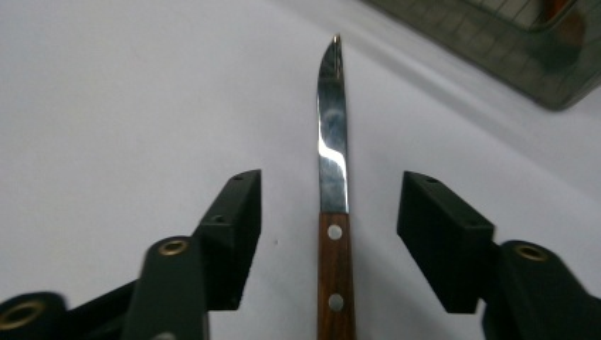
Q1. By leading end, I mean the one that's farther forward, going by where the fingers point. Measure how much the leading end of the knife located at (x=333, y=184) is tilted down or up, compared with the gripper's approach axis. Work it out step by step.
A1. Ends: upper (x=329, y=36); lower (x=336, y=339)
Axis, lower to upper (right, down, forward): x=0.02, y=-0.92, z=0.40
Fingers: x=-0.01, y=-0.29, z=0.96
Result: Up by 49 degrees

